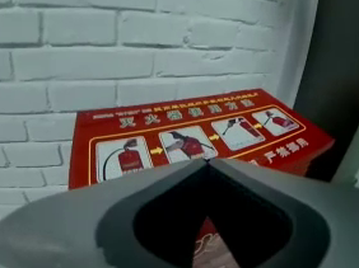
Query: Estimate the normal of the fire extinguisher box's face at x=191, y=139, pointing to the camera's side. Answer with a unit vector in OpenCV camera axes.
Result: x=0.06, y=-0.75, z=-0.66
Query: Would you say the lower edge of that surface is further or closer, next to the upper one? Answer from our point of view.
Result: closer
